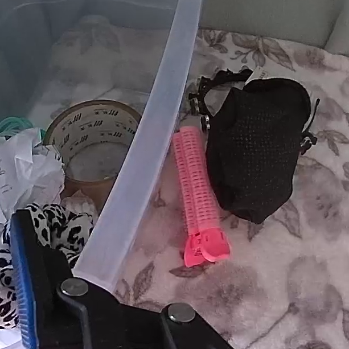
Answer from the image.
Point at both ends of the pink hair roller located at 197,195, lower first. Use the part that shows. 207,264 and 182,126
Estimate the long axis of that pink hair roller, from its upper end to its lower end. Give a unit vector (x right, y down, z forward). x=0.20, y=0.94, z=-0.27
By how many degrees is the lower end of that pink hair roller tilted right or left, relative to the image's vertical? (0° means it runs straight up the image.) 10° right
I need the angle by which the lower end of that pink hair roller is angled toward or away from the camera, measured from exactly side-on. 12° toward
